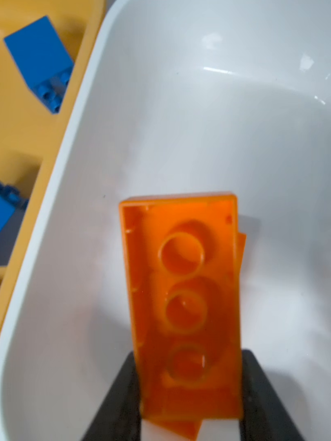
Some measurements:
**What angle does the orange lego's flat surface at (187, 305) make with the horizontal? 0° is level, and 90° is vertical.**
14°

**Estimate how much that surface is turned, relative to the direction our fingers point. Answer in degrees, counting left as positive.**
3

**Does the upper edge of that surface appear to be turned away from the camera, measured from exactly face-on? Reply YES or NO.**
NO

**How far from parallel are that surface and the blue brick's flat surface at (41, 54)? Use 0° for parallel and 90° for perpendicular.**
13°

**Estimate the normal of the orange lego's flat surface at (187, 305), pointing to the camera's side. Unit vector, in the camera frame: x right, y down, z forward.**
x=-0.11, y=0.13, z=-0.99

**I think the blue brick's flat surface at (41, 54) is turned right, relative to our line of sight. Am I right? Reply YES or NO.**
NO

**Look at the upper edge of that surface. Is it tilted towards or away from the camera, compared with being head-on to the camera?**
away

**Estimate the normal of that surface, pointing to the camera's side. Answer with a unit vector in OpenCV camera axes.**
x=-0.09, y=-0.10, z=-0.99

